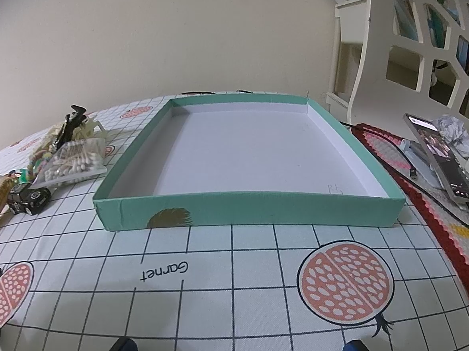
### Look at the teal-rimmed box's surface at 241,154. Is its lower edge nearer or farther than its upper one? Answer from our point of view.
nearer

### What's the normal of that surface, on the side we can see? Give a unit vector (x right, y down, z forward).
(-0.01, -0.85, -0.53)

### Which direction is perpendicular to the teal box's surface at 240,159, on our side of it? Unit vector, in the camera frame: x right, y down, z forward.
(-0.01, -0.85, -0.52)

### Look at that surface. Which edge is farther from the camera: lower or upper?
the upper edge

